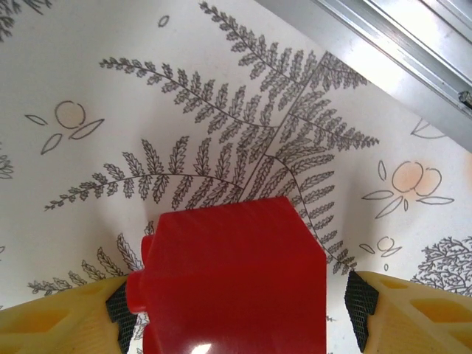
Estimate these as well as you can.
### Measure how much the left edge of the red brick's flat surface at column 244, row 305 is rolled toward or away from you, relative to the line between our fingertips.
5° toward

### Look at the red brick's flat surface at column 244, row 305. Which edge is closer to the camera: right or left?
Left

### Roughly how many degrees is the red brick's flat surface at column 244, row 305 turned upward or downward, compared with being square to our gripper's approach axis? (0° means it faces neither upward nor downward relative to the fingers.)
11° up

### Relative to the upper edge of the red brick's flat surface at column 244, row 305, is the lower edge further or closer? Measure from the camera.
Further

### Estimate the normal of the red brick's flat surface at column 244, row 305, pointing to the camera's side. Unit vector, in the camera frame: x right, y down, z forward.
[0.08, 0.25, -0.97]

